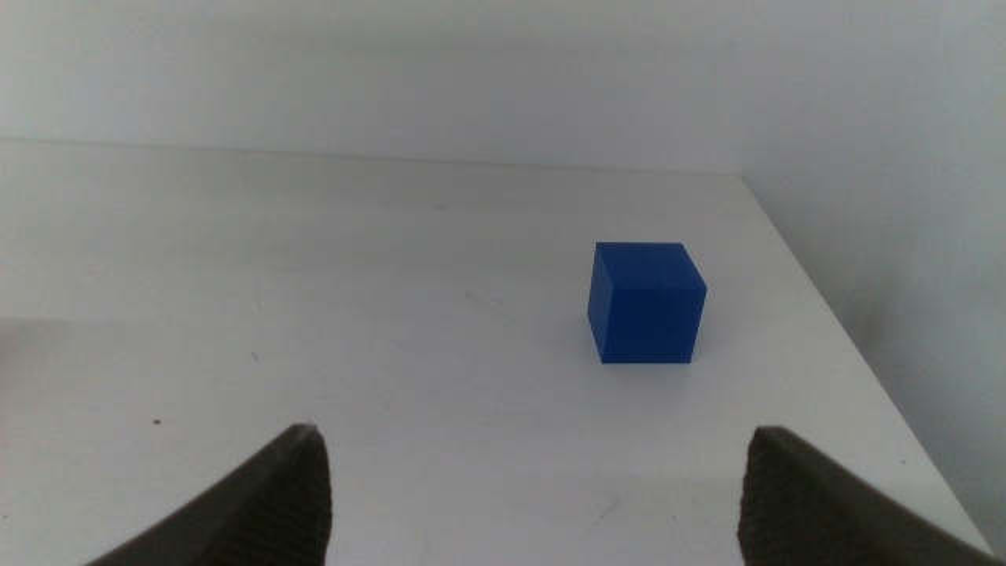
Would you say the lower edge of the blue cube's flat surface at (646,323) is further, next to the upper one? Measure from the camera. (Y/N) Y
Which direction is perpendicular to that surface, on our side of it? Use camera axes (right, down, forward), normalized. x=0.05, y=0.61, z=-0.79
